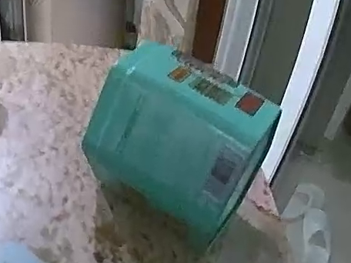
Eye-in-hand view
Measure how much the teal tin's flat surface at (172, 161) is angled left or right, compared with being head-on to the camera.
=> 18 degrees left.
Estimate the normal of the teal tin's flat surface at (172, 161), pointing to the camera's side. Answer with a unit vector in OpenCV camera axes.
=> (-0.30, 0.06, -0.95)
